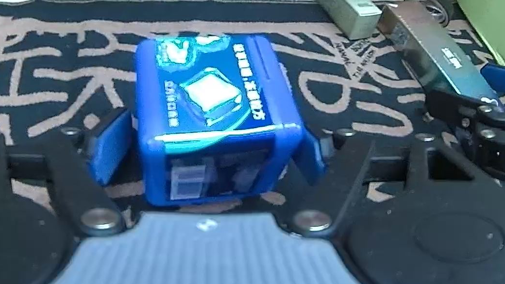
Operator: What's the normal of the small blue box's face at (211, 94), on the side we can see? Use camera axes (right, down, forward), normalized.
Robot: (0.18, -0.49, -0.86)
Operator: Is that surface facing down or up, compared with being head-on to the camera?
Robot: Up
